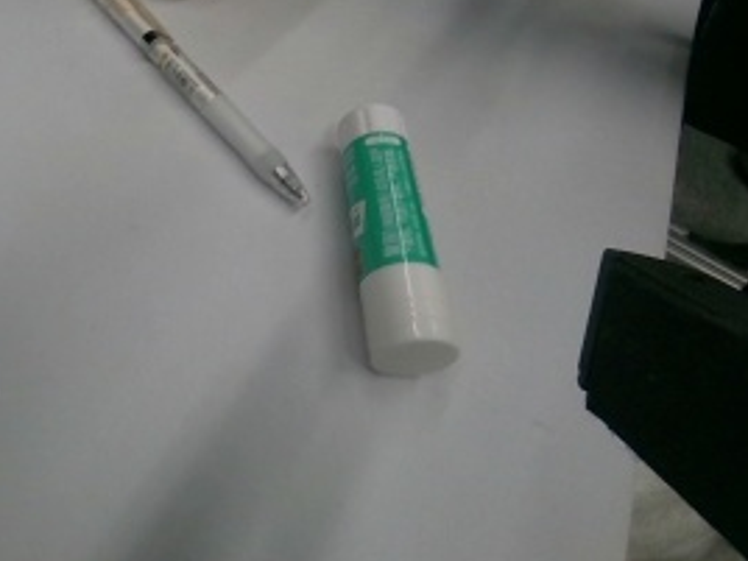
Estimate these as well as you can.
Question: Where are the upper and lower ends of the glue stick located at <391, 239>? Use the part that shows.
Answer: <367, 106> and <416, 375>

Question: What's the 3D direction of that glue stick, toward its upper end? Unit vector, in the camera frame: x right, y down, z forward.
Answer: x=-0.12, y=-0.85, z=0.51

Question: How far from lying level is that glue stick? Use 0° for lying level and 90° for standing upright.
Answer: 0°

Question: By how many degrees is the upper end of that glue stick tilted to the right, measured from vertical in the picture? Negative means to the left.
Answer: -10

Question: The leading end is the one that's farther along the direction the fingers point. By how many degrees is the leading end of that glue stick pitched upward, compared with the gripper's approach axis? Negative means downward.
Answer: 36

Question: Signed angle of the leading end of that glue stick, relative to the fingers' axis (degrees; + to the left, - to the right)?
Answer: -1

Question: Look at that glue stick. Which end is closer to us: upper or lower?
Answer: The lower end

